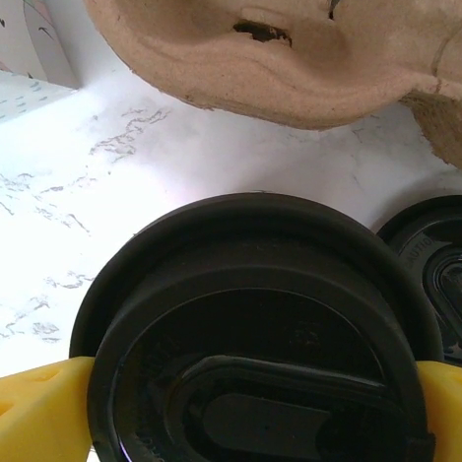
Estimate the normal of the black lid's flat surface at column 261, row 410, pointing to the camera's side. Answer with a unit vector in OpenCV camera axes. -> (-0.11, 0.16, -0.98)
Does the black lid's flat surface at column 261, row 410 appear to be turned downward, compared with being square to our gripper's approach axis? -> No
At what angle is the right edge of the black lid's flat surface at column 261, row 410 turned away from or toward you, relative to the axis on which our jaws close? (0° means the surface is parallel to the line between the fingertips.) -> Toward by 3 deg
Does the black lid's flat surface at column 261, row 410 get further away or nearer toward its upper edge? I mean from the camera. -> Nearer
